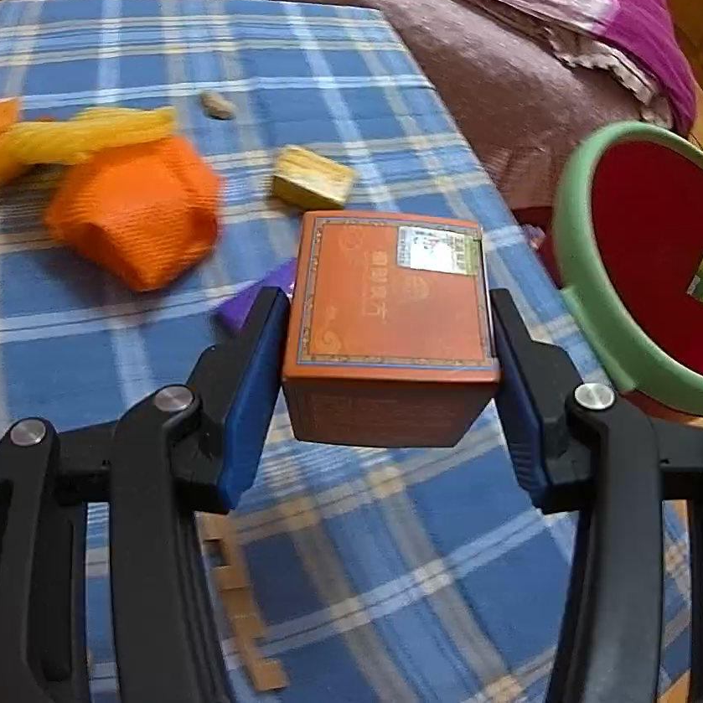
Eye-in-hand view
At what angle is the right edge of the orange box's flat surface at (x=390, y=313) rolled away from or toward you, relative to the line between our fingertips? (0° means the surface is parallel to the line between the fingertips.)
away by 3 degrees
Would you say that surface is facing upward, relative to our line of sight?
yes
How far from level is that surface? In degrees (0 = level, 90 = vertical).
14 degrees
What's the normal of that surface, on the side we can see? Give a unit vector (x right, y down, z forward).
(0.00, -0.42, -0.91)
